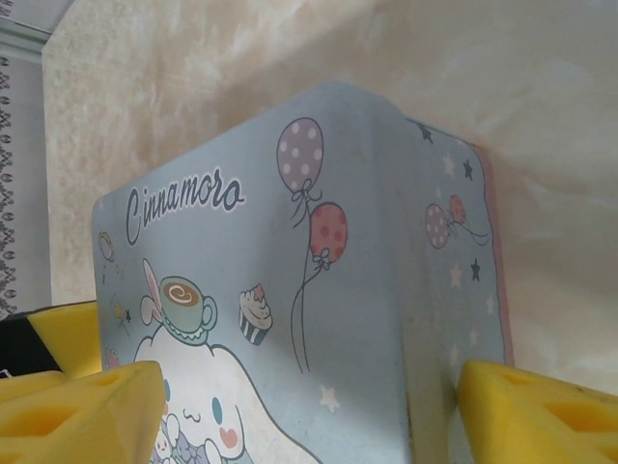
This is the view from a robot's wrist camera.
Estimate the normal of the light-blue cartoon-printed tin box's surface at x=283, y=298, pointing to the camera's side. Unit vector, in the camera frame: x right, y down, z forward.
[-0.68, 0.02, -0.73]
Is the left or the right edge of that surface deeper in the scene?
left
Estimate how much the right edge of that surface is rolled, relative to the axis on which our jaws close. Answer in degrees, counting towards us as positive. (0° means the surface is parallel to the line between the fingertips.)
43
